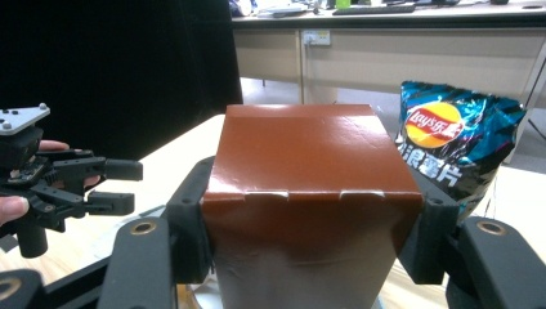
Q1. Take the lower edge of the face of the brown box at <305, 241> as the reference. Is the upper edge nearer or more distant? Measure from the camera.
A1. nearer

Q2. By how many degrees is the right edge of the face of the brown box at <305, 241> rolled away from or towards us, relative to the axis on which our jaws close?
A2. away by 1°

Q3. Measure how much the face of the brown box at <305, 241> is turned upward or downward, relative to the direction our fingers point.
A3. down by 17°

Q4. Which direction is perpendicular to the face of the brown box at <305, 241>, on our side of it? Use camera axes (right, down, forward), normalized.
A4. [0.02, 0.55, -0.83]

